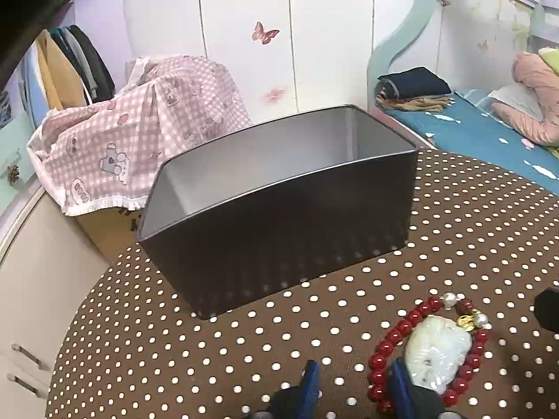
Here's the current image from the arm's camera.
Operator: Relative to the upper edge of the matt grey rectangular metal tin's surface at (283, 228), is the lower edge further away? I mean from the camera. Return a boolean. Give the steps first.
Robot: Normal (right, down, forward): (0.21, 0.54, -0.82)
Result: True
